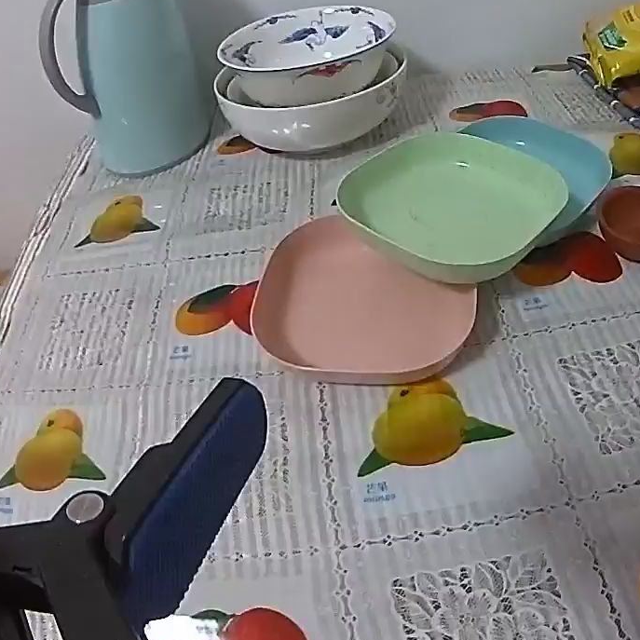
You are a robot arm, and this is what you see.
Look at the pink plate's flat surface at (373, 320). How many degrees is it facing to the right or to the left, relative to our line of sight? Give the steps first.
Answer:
Normal (right, down, forward): (-0.23, -0.63, -0.74)
Result: Left by 12°.
